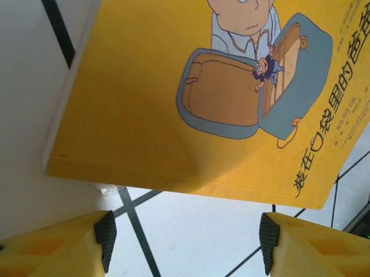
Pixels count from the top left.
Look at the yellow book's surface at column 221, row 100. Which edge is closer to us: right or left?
left
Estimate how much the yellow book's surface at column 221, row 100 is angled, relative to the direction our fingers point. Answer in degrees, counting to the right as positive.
30
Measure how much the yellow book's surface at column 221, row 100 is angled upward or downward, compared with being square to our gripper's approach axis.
up by 5 deg
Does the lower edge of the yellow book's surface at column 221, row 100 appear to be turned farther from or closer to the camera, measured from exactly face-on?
farther
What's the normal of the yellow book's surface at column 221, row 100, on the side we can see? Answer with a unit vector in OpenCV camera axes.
(0.50, 0.31, -0.81)
